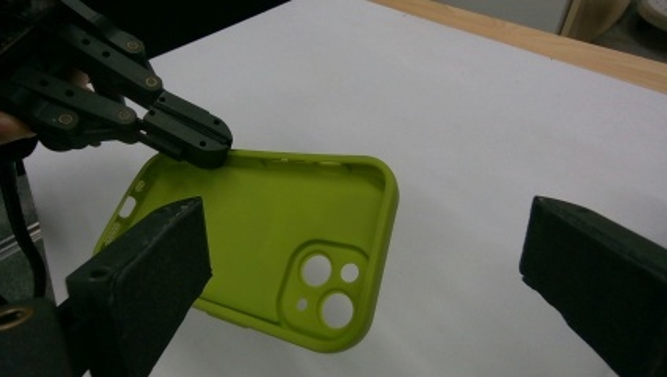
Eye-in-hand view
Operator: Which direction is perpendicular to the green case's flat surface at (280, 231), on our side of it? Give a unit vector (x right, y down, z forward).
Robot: x=-0.38, y=-0.44, z=-0.81
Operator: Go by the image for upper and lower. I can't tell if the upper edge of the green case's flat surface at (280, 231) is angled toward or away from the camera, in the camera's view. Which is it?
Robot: away
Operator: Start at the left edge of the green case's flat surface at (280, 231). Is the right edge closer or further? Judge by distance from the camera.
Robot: closer
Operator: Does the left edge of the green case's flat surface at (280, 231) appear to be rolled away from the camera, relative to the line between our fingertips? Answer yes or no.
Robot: yes
